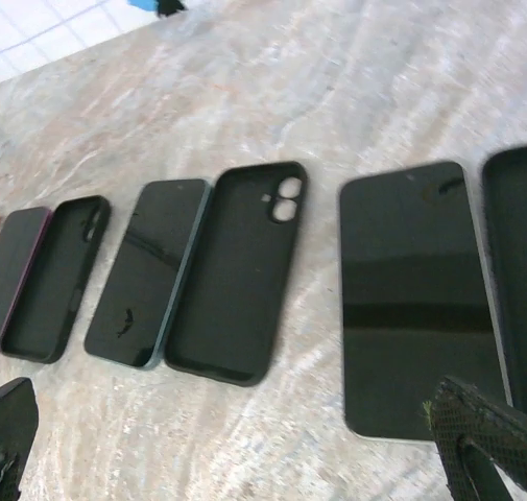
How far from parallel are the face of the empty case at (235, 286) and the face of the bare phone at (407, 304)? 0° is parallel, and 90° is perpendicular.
2 deg
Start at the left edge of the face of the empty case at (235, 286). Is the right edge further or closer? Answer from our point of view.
Closer
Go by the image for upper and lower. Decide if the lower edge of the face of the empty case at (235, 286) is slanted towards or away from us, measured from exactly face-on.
Towards us
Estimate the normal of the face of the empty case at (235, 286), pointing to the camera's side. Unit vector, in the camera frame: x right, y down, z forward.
x=-0.37, y=-0.42, z=-0.82
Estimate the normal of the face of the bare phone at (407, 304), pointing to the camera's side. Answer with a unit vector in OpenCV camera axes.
x=-0.40, y=-0.42, z=-0.81
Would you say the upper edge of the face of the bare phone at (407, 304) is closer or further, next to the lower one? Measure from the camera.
Further
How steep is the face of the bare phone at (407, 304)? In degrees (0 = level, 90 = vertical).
1 deg
